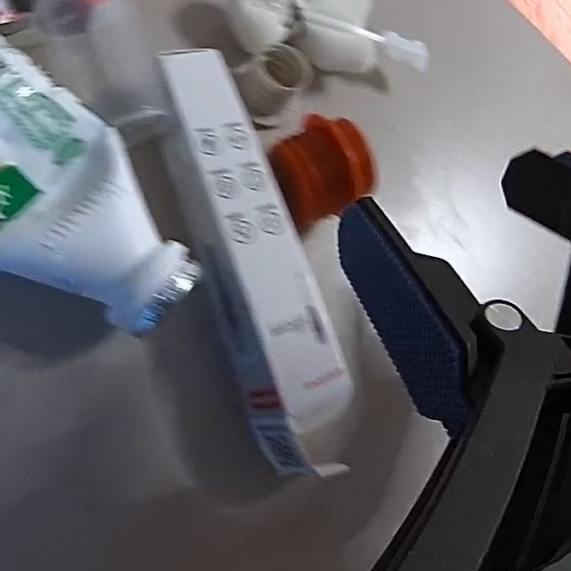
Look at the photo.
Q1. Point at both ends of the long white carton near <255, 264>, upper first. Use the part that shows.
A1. <185, 47> and <316, 479>

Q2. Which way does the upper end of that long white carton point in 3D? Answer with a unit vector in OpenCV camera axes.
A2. (-0.31, -0.95, 0.05)

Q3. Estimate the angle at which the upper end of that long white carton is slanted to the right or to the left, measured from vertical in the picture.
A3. 17 degrees left

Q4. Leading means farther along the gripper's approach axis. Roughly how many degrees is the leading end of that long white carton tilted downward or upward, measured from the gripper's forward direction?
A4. 44 degrees up

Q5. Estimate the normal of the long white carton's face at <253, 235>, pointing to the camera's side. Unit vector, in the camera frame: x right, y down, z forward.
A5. (0.44, -0.22, -0.87)

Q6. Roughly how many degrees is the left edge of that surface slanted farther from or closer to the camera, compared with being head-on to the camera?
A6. 24 degrees closer

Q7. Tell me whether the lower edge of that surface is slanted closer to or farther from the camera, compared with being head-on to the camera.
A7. closer

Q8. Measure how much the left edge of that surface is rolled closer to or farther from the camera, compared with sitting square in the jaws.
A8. 11 degrees closer

